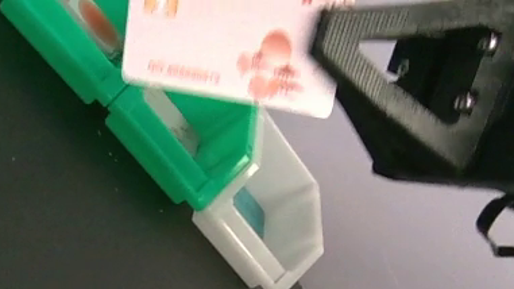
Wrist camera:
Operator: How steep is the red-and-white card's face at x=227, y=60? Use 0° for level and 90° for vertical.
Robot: 54 deg
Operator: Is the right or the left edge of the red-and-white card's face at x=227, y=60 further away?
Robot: right
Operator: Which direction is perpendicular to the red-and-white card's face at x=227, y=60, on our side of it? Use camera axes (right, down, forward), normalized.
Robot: (0.47, 0.03, -0.88)
